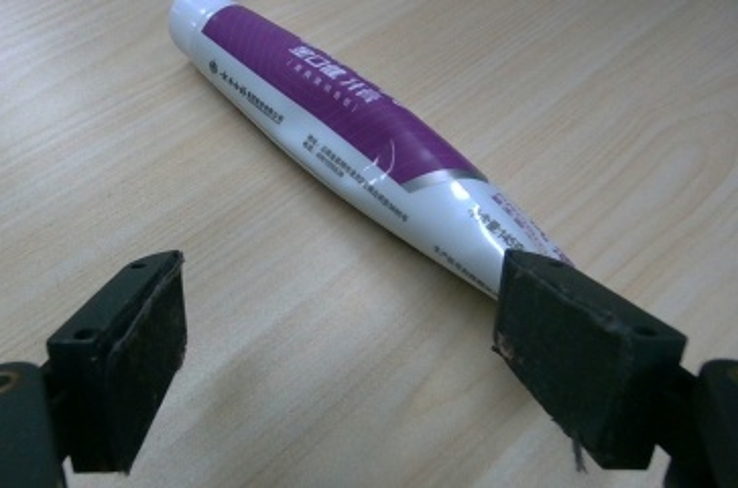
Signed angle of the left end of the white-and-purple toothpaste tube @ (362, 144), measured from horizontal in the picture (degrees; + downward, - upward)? -38
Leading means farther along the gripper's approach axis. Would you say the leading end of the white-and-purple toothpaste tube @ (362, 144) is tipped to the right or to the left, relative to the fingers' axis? left
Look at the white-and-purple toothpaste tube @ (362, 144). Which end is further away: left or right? left
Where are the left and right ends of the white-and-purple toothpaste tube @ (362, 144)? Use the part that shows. (175, 1) and (542, 284)
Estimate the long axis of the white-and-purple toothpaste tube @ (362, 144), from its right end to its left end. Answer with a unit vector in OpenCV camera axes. (-0.72, -0.64, 0.26)
